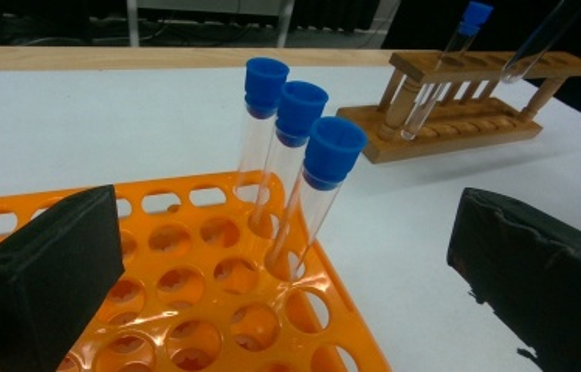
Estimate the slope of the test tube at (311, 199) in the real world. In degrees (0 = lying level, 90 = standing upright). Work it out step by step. Ends: upper (345, 120); lower (277, 277)
Axis, lower to upper (right, down, forward): [0.23, -0.67, -0.70]
Up: [0.24, -0.71, -0.66]
Result: 87°.
